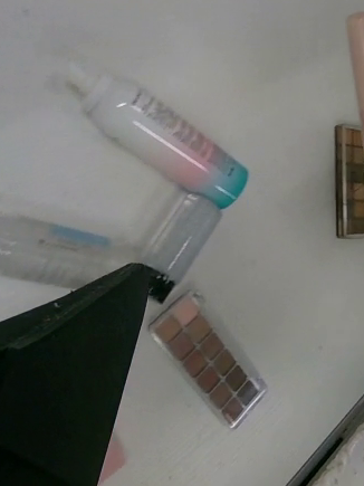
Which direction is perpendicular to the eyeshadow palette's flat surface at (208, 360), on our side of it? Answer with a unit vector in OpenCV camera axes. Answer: x=0.43, y=0.01, z=-0.90
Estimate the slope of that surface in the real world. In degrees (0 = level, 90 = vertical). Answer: 1 deg
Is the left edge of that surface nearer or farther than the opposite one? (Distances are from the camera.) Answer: nearer
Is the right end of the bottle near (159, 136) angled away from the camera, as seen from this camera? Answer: yes
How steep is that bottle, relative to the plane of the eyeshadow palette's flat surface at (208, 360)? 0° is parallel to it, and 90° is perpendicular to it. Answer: 4 deg
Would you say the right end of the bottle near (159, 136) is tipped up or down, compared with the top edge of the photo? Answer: down
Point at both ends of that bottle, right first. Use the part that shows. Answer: (240, 193) and (65, 71)
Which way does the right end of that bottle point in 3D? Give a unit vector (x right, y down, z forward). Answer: x=0.81, y=0.48, z=0.32
